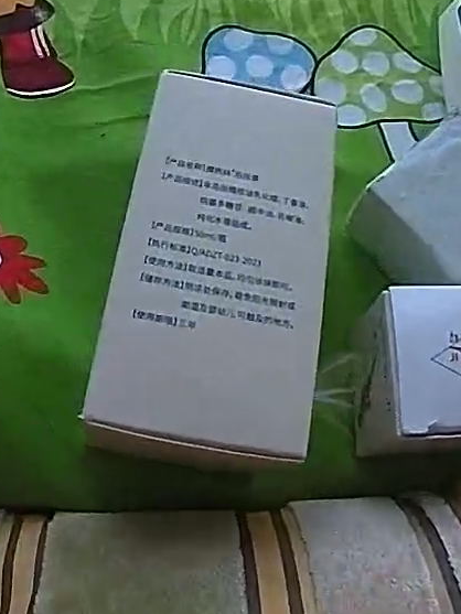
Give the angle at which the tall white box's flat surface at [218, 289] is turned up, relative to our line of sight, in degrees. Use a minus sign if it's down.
19
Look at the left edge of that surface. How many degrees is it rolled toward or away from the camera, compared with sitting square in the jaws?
7 degrees toward.
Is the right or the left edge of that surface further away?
Right.
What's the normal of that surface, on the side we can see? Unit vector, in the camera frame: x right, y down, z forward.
x=0.17, y=-0.29, z=-0.94
